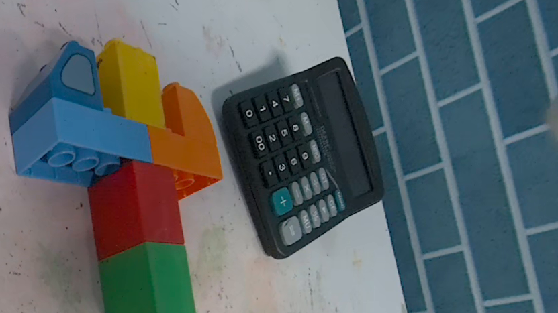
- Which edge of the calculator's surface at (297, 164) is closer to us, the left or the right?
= Left
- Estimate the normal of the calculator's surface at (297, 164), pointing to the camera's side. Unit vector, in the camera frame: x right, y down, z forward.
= x=0.81, y=-0.32, z=-0.49
